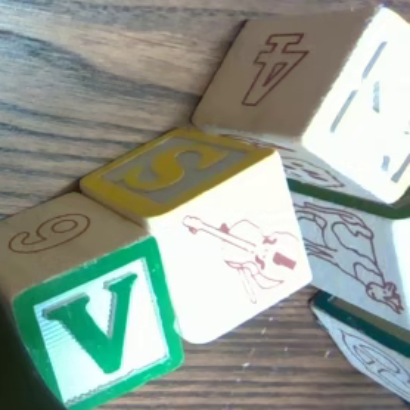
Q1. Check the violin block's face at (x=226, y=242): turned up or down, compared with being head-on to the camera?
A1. down

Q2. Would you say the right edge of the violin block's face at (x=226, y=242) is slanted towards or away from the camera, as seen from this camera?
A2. away

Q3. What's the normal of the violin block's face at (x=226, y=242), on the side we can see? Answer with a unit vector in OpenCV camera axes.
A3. [0.62, 0.26, -0.74]

